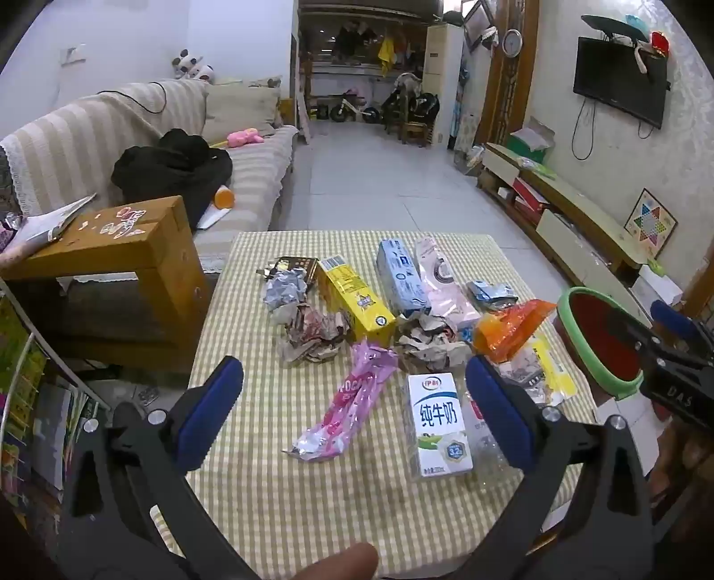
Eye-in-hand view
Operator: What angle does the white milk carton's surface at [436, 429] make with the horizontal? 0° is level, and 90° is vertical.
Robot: 1°
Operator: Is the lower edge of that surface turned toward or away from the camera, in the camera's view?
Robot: toward the camera
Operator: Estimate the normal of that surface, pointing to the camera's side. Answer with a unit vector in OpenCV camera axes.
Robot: [0.06, -0.73, -0.68]
